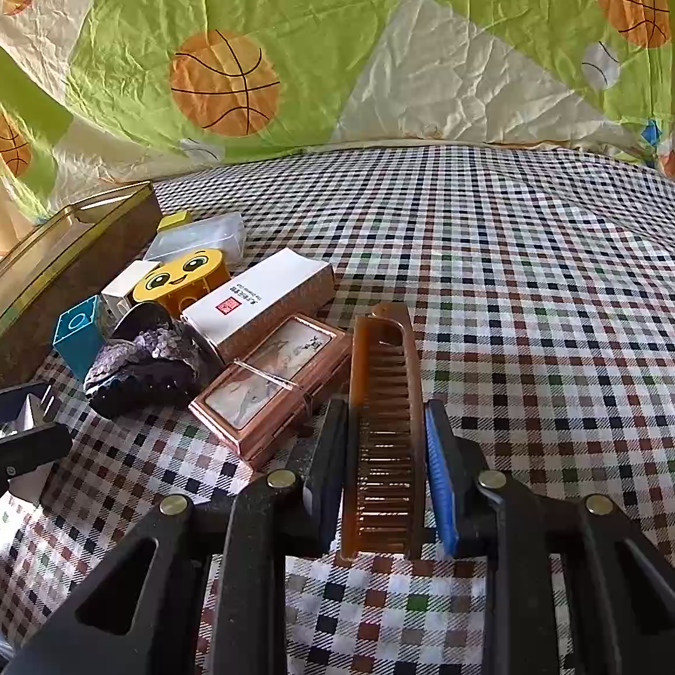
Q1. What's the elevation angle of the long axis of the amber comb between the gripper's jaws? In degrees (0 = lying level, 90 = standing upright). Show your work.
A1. Ends: lower x=386, y=561; upper x=384, y=302
Axis, upper to lower (right, down, forward): [-0.07, 0.81, -0.59]
Up: [-0.15, -0.70, -0.69]
Result: 9°

